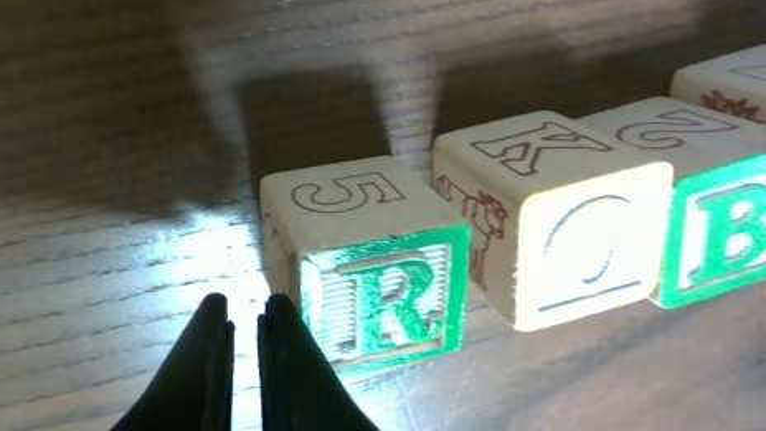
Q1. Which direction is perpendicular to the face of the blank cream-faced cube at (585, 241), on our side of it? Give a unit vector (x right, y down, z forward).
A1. x=0.41, y=0.43, z=-0.80

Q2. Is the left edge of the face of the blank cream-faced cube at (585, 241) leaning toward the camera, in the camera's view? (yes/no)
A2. Yes

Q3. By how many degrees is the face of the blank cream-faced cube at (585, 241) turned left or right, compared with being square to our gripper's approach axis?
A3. Right by 11 degrees

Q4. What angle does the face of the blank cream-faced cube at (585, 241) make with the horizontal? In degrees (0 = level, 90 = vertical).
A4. 1 degree

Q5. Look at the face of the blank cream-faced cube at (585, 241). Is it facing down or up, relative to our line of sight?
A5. Down

